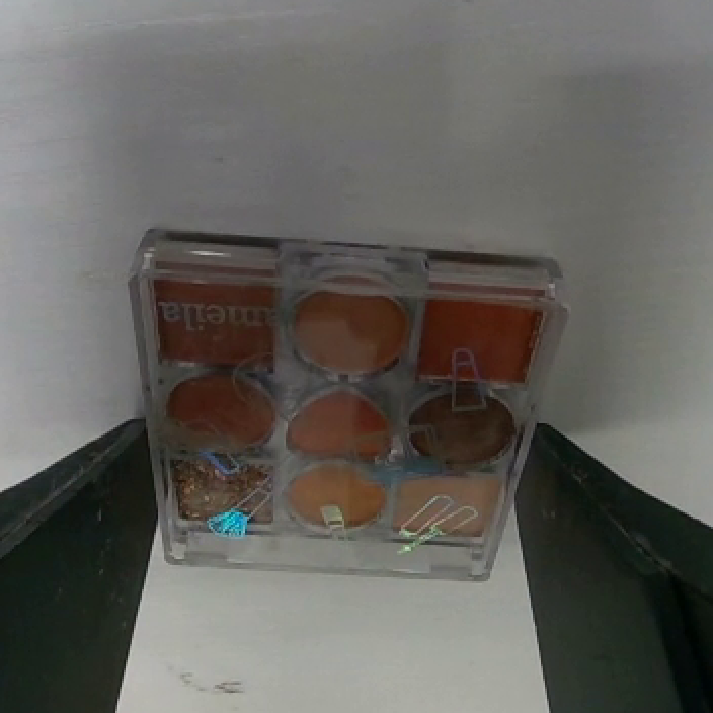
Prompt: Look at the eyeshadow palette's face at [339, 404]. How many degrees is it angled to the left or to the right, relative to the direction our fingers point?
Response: 0°

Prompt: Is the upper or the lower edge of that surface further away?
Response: lower

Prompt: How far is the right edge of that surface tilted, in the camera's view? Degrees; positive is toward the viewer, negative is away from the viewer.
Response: 3

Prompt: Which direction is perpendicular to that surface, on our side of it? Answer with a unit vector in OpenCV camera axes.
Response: (-0.02, 0.60, -0.80)

